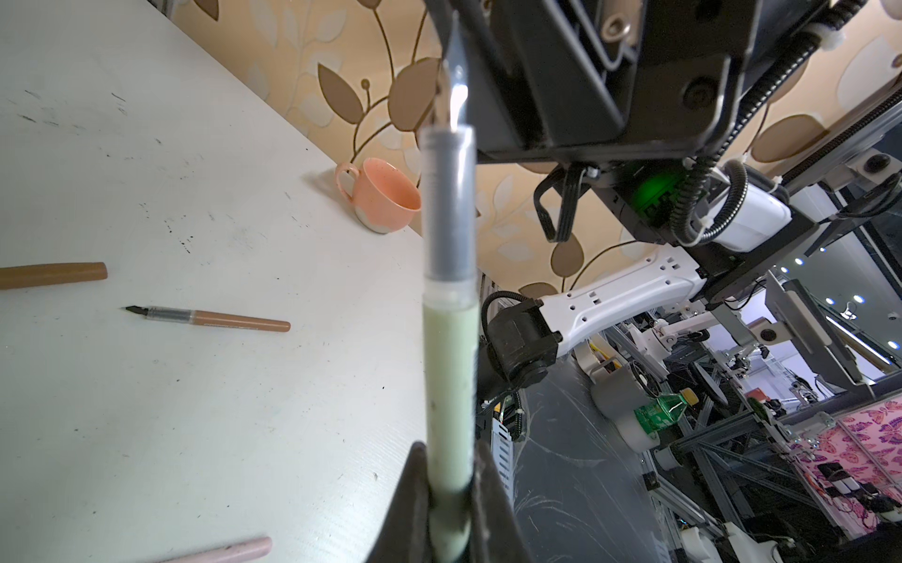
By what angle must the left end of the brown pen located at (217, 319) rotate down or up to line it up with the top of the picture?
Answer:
Turn it down by 6 degrees
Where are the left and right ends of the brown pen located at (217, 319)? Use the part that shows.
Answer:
(124, 310) and (290, 327)
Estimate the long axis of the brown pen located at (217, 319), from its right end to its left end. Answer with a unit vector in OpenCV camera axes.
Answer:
(-0.72, -0.19, -0.66)
